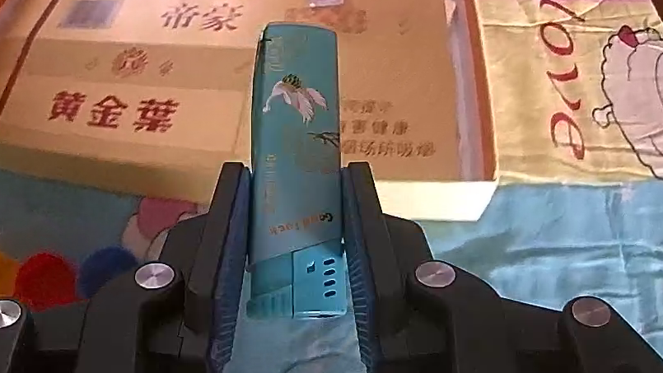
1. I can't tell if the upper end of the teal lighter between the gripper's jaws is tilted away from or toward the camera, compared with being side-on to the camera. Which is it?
Away
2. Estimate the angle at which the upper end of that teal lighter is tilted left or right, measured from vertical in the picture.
Left by 1°
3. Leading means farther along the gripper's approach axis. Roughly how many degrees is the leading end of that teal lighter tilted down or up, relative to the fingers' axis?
Up by 41°
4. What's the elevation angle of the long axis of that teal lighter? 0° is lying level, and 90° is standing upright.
10°
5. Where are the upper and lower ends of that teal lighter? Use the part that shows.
column 293, row 23 and column 297, row 317
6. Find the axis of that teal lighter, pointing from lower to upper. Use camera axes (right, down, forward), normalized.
[-0.05, -0.95, 0.32]
